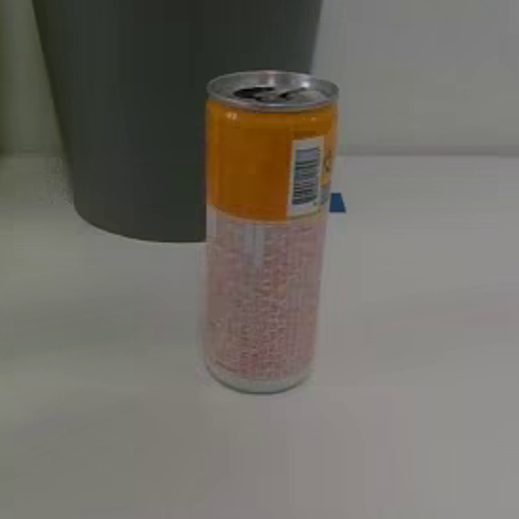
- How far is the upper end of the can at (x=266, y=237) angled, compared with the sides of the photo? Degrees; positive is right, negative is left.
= 3
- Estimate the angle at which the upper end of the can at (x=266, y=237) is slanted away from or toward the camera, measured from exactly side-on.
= Toward the camera by 27 degrees
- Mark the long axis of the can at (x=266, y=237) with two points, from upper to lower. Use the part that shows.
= (x=275, y=71) and (x=258, y=391)
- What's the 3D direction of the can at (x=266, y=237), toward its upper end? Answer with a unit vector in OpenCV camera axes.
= [0.04, -0.89, -0.46]
